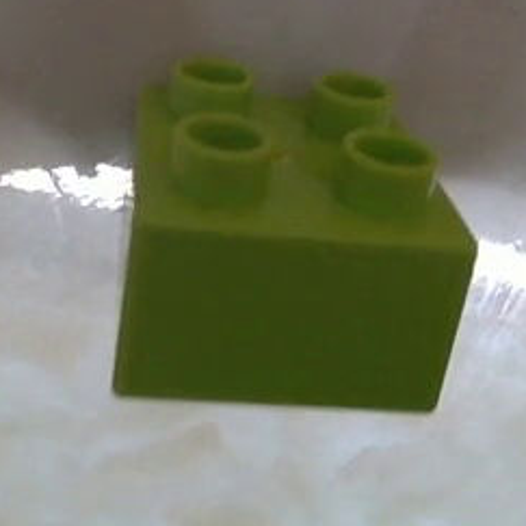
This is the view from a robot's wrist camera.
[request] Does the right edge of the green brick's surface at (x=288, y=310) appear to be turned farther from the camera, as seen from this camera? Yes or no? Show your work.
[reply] Normal (right, down, forward): x=0.12, y=0.55, z=-0.83
Result: Yes
